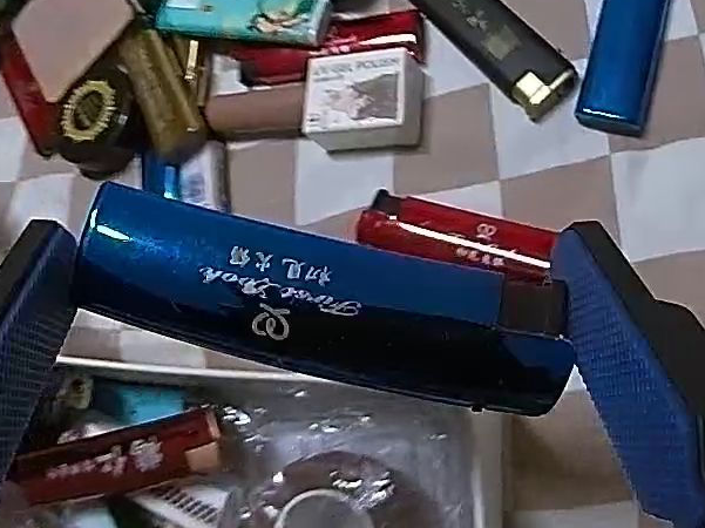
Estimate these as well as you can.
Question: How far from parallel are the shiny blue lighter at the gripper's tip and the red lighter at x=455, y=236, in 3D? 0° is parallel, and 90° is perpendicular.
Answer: 23 deg.

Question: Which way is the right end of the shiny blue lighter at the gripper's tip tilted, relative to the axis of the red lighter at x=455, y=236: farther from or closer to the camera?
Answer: Farther.

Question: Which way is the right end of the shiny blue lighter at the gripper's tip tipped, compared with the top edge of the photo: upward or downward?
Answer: Down.

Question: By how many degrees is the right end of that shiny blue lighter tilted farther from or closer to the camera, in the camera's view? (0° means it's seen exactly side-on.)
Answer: Closer by 4 deg.

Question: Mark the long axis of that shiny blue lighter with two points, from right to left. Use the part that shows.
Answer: x=575, y=363 and x=75, y=236

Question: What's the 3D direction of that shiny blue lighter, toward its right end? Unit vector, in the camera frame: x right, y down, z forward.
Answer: (0.97, 0.24, -0.04)

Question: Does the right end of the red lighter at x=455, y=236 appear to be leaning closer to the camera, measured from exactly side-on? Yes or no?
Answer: Yes.

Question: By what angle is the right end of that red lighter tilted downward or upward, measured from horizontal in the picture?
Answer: Down by 11 deg.

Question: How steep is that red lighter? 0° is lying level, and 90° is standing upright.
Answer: 2 deg.

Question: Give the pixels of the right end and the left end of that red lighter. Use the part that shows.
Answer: x=553, y=254 and x=357, y=215

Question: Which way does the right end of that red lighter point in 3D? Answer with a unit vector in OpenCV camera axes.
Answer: (0.87, 0.23, -0.43)

